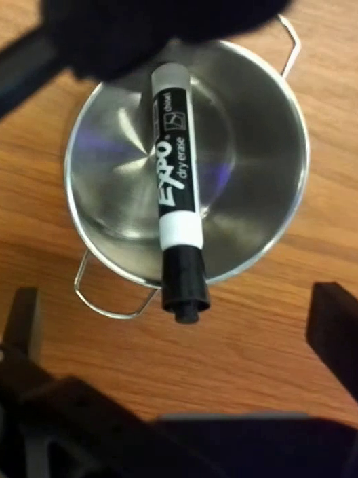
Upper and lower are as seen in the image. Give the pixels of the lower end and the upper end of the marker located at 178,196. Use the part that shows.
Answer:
185,323 and 172,63
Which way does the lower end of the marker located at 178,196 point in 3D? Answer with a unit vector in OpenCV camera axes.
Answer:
(0.05, 0.93, -0.38)
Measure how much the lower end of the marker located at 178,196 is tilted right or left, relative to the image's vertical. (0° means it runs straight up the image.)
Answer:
right by 3 degrees
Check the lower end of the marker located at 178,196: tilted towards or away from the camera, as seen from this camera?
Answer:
towards
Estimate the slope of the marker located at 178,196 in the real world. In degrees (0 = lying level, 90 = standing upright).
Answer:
34 degrees
